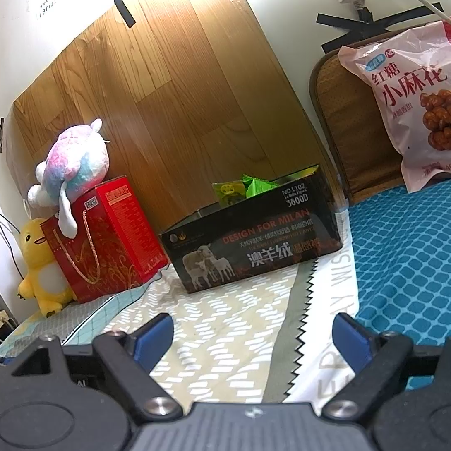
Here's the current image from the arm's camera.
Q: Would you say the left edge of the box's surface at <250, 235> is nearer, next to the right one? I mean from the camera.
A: nope
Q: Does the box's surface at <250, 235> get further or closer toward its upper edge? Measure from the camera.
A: closer
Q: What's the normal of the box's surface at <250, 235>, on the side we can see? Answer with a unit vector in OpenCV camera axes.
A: x=-0.33, y=0.29, z=-0.90
